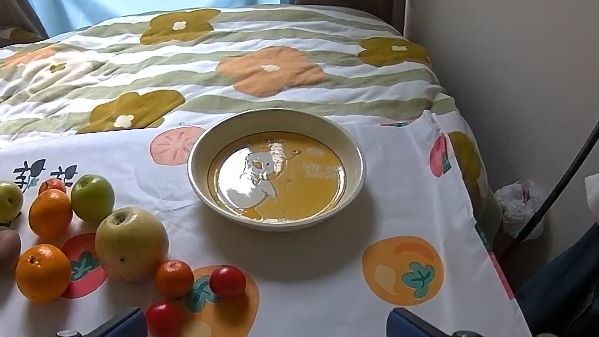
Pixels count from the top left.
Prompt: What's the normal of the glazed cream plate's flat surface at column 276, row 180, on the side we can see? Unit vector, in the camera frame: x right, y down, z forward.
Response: [0.05, -0.73, -0.68]

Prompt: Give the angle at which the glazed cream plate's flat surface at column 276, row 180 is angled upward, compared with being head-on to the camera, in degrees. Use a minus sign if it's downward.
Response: 45

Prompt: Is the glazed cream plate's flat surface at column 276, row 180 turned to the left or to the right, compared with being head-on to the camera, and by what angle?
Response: 0 deg

